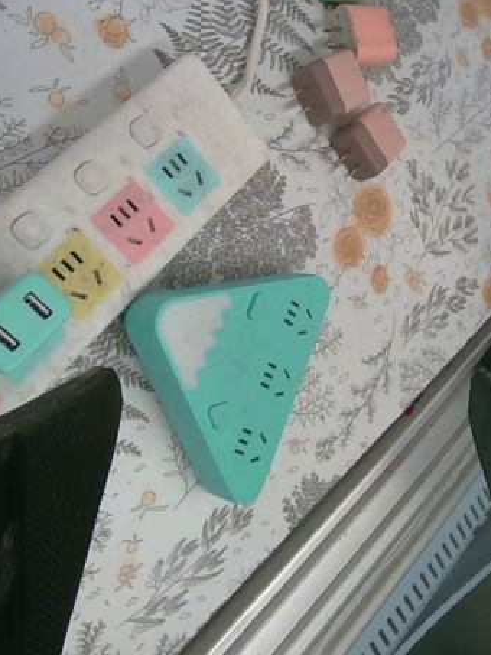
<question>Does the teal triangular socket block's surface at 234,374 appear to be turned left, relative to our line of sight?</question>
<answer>No.</answer>
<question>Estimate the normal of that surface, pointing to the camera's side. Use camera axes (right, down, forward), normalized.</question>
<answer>(0.64, 0.06, -0.76)</answer>
